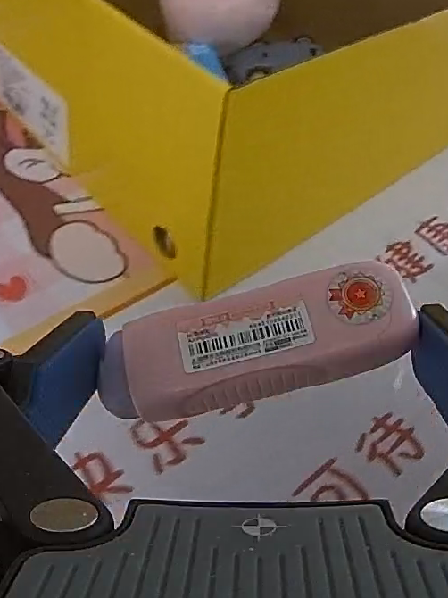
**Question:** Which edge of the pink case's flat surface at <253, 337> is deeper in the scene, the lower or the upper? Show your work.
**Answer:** Normal (right, down, forward): (-0.14, -0.40, -0.91)
Result: The upper edge

